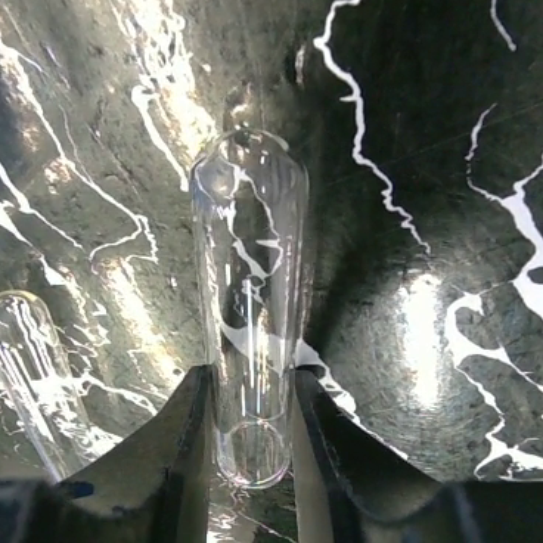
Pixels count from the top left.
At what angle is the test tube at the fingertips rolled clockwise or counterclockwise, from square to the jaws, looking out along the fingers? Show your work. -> Ends: upper column 246, row 129; lower column 251, row 487
Axis, lower to upper (right, down, forward): [0.01, -0.87, -0.50]
Fingers: [-0.02, -0.73, 0.69]
Result: 0°
